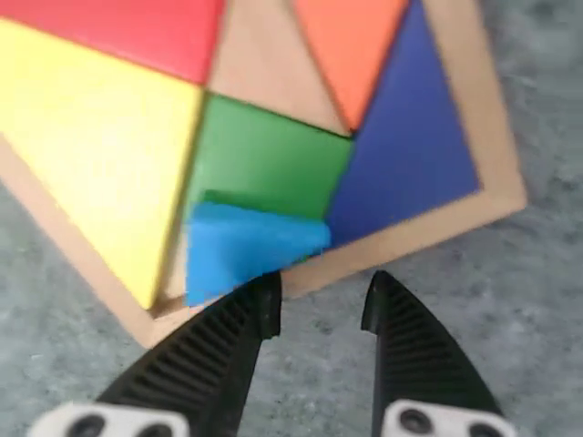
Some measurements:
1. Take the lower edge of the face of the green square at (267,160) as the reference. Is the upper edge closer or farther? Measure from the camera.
Closer
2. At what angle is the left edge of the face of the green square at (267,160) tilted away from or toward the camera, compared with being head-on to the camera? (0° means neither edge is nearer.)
Away by 8 degrees
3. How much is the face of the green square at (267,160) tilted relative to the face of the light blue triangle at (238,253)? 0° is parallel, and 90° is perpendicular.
7 degrees
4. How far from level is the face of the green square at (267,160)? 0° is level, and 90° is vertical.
4 degrees
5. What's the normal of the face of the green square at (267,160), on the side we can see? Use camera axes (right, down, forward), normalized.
[-0.07, 0.48, -0.88]
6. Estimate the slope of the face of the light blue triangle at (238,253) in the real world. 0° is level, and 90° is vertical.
10 degrees
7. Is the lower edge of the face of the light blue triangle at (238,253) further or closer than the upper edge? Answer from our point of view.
Further
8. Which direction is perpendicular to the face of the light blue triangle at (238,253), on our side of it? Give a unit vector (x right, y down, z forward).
[-0.01, 0.57, -0.82]
